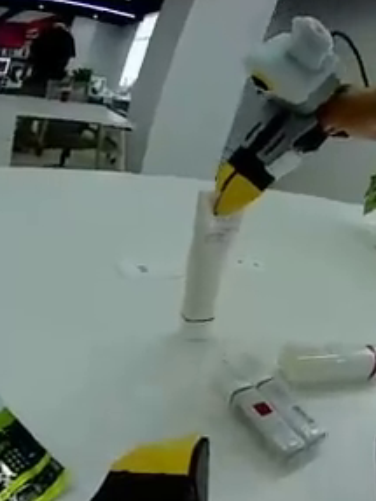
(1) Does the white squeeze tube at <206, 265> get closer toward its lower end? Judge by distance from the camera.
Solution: no
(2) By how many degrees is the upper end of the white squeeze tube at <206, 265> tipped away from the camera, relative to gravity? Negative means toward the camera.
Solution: -1
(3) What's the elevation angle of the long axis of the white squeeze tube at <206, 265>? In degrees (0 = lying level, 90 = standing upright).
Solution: 87°
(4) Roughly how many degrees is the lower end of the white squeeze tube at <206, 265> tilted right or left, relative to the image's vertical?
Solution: left by 11°
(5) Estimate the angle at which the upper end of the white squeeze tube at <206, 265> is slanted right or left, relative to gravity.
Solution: left by 3°
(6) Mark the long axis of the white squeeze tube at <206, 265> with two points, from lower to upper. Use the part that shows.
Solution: <192, 338> and <222, 192>
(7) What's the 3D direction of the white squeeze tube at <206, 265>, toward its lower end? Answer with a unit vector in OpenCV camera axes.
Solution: x=-0.16, y=0.90, z=0.41
